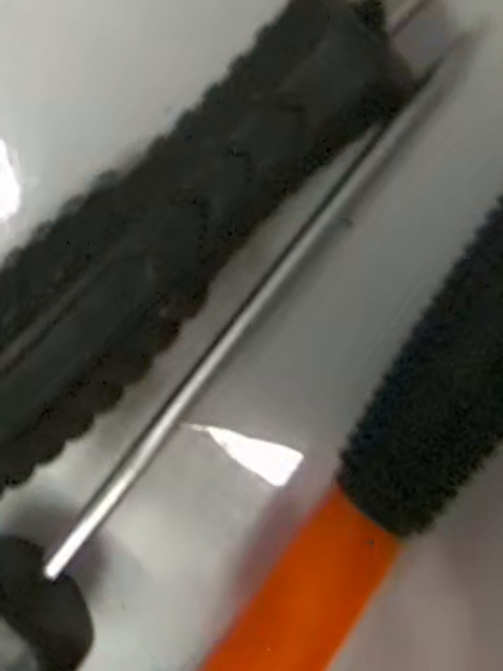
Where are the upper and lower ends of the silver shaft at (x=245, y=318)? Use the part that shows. (x=453, y=56) and (x=44, y=572)
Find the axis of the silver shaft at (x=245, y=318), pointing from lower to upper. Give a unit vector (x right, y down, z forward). (0.63, -0.74, -0.23)
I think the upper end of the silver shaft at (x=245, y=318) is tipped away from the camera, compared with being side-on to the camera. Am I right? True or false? false
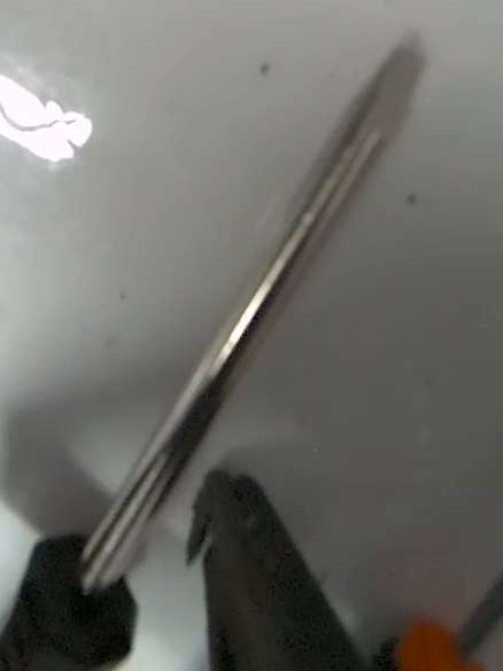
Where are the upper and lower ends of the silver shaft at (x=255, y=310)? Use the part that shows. (x=416, y=46) and (x=84, y=592)
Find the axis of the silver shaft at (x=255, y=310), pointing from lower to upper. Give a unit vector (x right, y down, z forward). (0.51, -0.74, -0.44)
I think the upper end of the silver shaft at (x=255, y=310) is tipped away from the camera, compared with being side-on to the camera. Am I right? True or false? false
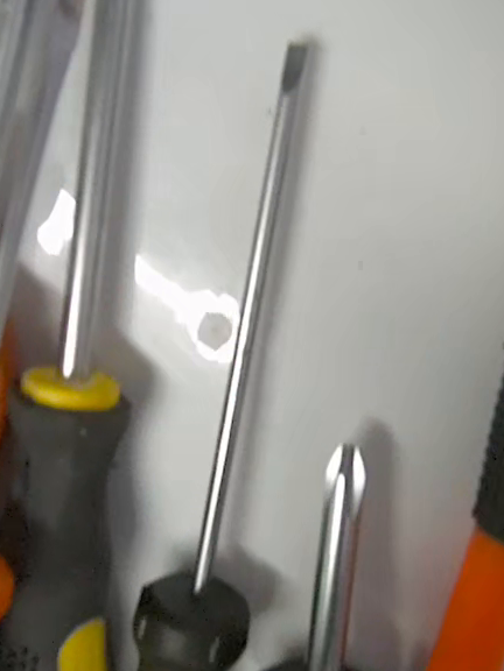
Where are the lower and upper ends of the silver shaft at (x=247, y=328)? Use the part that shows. (x=197, y=594) and (x=301, y=40)
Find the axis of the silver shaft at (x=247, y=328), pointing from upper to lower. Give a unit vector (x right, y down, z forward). (-0.20, 0.96, 0.20)
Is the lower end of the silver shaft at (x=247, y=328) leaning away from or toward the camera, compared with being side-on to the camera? away
